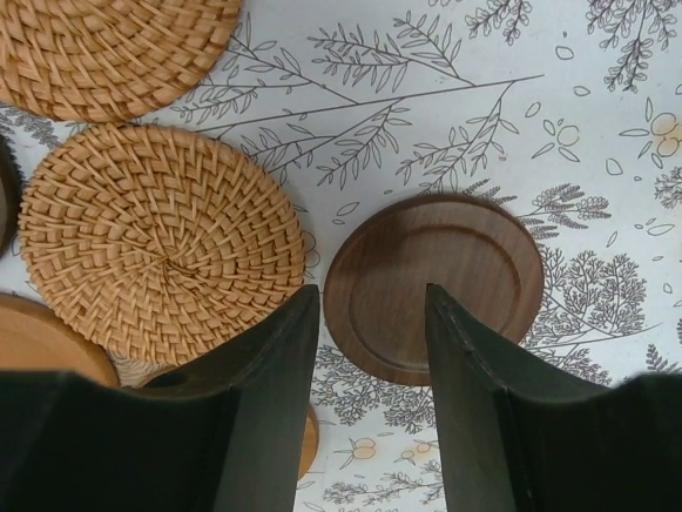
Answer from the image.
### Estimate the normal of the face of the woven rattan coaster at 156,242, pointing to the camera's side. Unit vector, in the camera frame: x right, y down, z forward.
(0.03, 0.47, -0.88)

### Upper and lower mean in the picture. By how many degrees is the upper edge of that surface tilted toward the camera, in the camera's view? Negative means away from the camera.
27

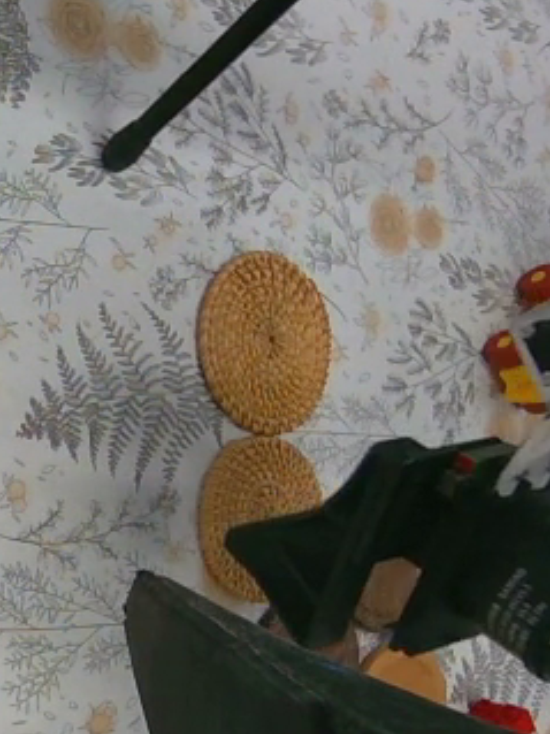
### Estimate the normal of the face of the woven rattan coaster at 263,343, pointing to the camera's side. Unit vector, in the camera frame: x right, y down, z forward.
(0.75, -0.12, -0.65)

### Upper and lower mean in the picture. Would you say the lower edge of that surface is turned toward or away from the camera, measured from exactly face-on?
Toward

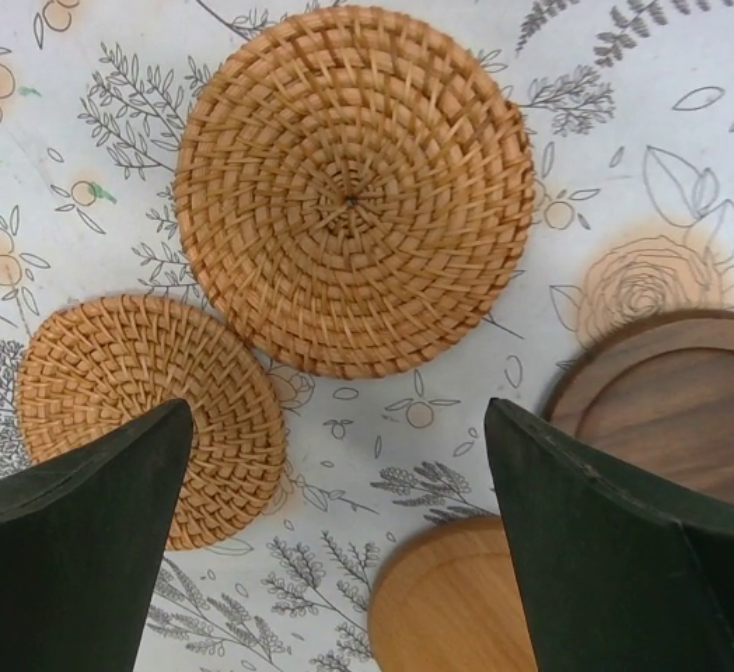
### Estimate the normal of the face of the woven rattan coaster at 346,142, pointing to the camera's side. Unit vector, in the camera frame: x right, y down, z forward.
(-0.11, 0.25, -0.96)

